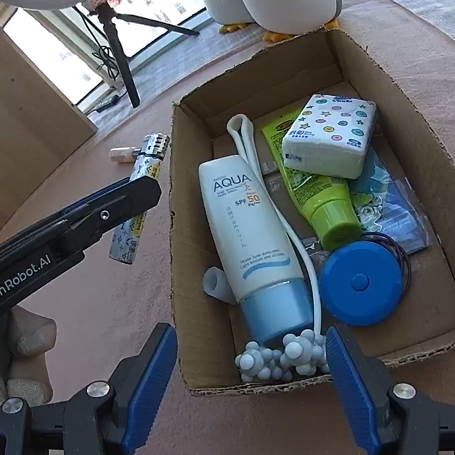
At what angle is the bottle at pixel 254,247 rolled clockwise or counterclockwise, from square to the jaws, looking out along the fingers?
25° CCW

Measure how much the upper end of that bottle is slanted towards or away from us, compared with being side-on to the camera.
28° away

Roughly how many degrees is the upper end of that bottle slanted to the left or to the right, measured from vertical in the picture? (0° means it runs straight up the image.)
21° left

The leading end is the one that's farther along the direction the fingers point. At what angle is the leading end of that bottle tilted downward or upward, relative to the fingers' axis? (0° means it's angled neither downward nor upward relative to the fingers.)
49° up

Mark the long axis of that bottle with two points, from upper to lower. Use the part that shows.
218,157 and 289,337

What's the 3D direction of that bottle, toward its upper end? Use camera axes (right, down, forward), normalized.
(-0.29, -0.81, 0.50)

